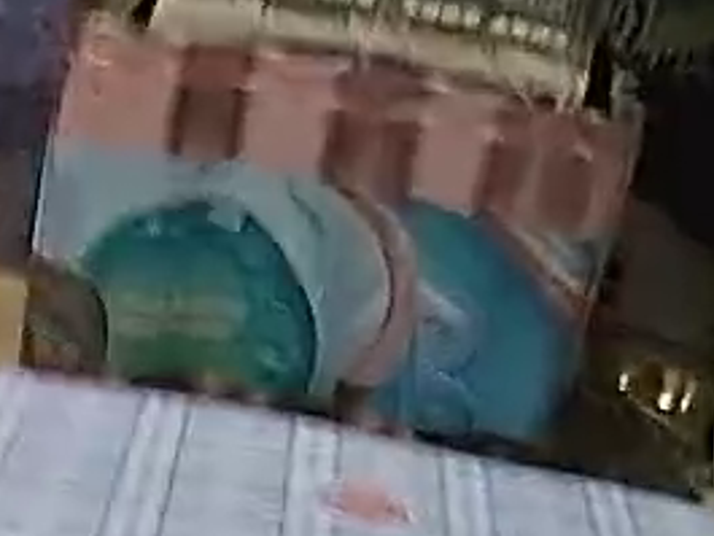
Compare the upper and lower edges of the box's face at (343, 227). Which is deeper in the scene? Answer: The lower edge
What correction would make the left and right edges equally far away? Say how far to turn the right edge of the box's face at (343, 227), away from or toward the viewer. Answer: Turn it 4 deg away from the viewer
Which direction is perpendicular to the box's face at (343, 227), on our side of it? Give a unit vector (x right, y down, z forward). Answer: [-0.07, 0.21, -0.97]
